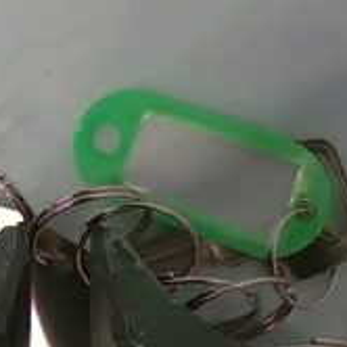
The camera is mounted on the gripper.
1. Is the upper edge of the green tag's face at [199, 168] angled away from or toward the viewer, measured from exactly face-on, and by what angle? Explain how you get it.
Normal (right, down, forward): [-0.09, -0.01, -1.00]
Result: away from the viewer by 1°
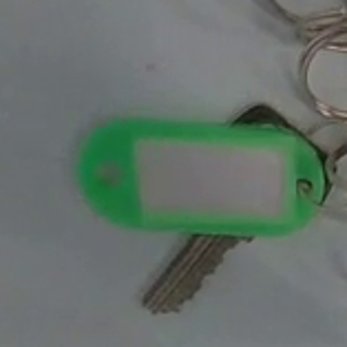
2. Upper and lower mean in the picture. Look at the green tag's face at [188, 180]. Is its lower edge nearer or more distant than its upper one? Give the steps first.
Normal (right, down, forward): [-0.19, 0.26, -0.95]
Result: more distant
